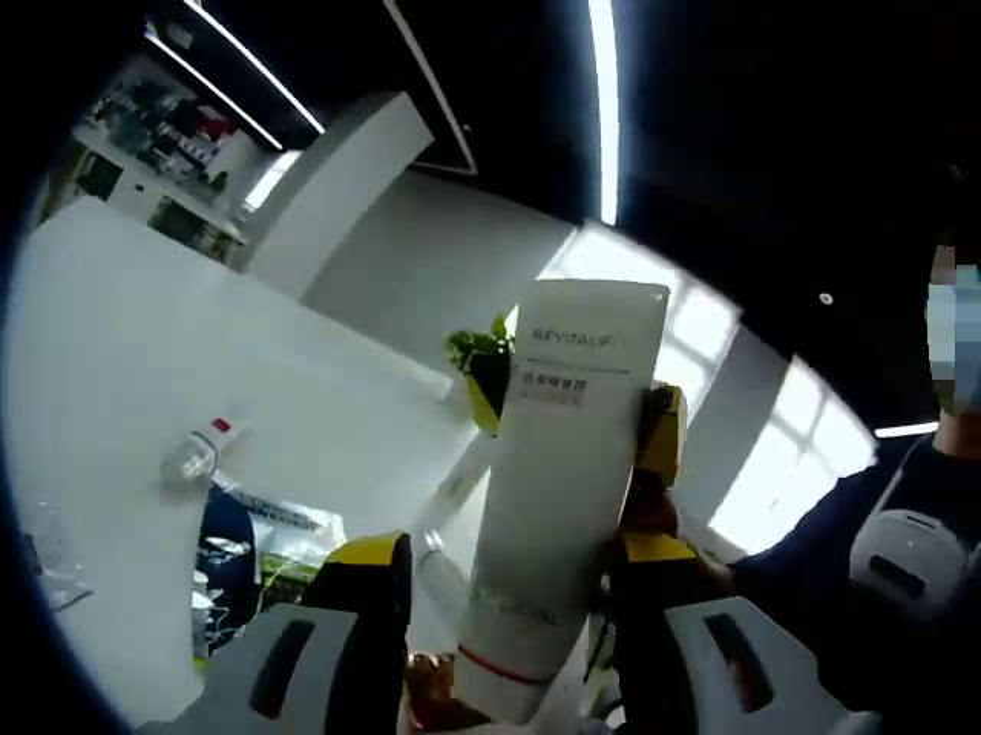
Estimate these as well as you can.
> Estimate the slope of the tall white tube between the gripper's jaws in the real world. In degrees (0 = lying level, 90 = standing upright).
67 deg
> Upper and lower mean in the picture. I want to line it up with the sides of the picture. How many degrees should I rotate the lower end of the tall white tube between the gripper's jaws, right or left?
Turn it 14 deg right
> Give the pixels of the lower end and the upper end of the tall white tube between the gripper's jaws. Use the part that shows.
485,715 and 596,273
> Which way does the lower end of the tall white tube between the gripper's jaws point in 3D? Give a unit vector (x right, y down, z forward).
(-0.22, 0.97, -0.14)
